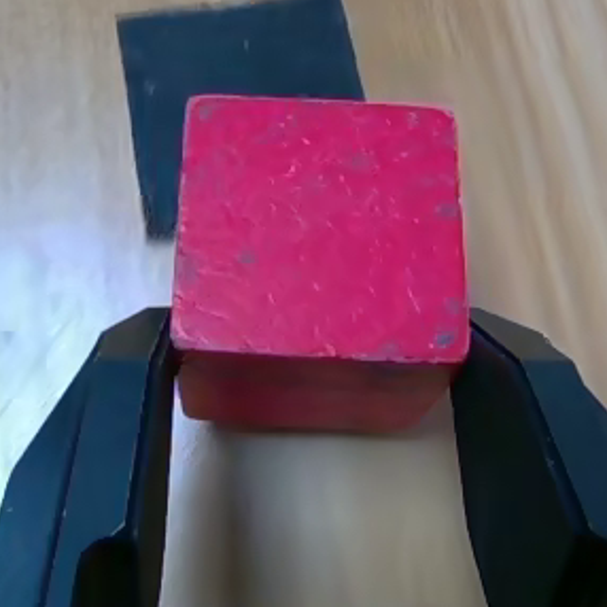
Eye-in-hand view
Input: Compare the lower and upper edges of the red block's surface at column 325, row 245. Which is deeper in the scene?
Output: Upper.
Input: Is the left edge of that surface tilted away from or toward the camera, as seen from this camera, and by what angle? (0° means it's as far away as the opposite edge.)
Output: Toward by 7°.
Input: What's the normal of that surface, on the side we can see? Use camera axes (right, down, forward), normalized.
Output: (0.08, -0.36, -0.93)
